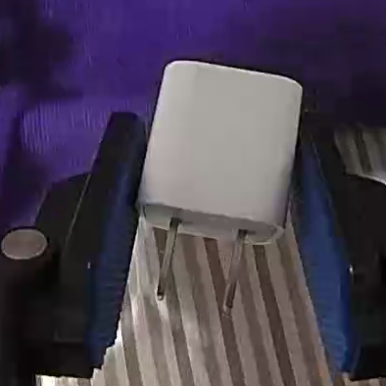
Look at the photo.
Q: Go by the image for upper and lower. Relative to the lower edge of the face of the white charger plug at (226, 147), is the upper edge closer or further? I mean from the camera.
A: further
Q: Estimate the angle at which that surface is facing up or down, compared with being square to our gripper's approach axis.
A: 43° up
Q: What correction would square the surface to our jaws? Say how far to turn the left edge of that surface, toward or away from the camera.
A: turn it 1° away from the camera
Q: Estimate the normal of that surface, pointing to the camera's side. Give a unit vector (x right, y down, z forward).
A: (-0.01, -0.13, -0.99)
